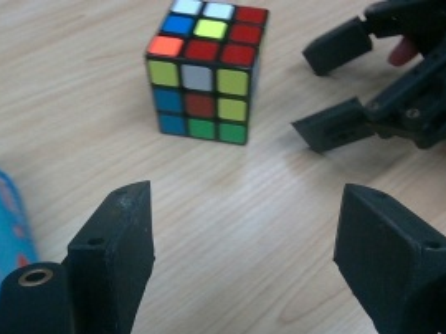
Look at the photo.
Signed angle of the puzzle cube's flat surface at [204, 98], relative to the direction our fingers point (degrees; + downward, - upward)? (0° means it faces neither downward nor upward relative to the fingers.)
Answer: 39
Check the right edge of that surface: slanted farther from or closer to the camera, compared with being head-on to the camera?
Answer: closer to the camera
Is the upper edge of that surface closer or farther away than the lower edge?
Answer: closer
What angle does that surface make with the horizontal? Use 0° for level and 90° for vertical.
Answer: 89 degrees
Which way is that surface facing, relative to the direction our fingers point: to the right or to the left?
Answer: to the left
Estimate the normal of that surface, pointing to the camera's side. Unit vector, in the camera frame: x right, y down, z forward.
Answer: (-0.19, 0.77, -0.61)
